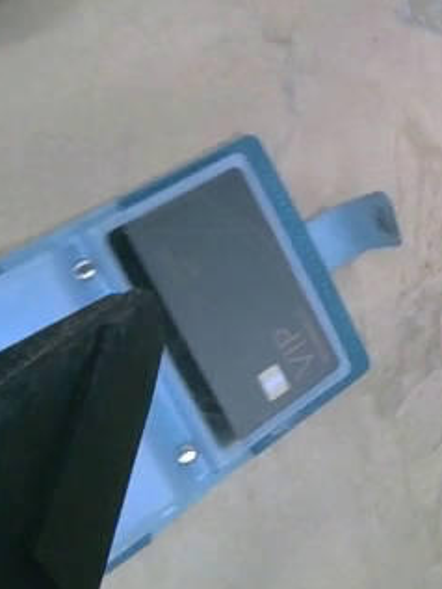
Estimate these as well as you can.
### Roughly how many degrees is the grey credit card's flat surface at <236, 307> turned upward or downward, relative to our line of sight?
1° downward.

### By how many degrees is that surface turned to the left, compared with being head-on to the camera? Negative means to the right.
-23

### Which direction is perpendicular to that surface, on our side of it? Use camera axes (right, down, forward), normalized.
[0.37, 0.01, -0.93]

